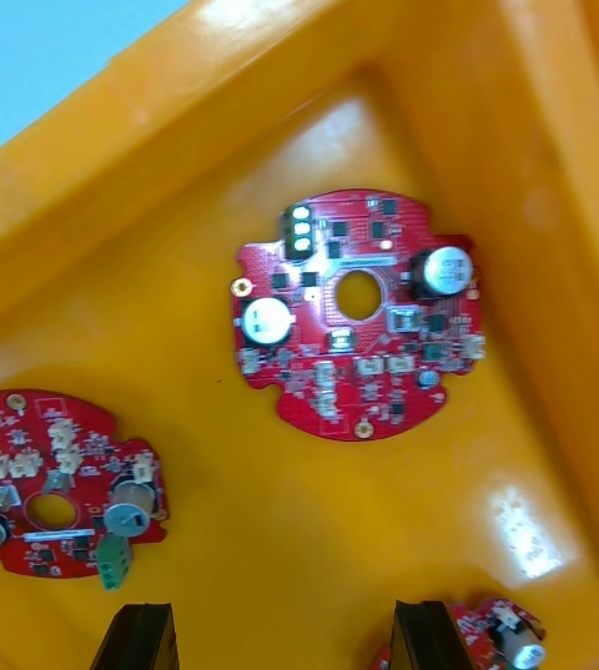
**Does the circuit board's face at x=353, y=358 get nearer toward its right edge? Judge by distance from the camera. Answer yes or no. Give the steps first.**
Normal (right, down, forward): [0.10, 0.02, -0.99]
Result: No

